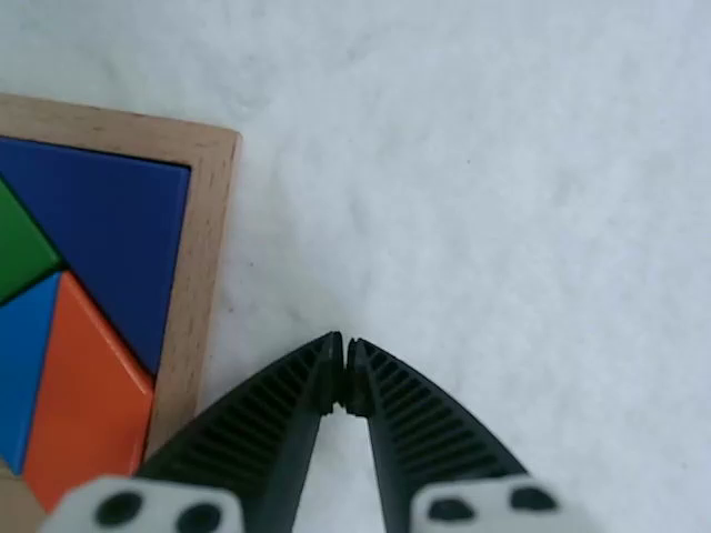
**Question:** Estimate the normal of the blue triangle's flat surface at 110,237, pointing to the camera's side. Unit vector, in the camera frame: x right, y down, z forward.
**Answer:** x=0.07, y=0.04, z=-1.00

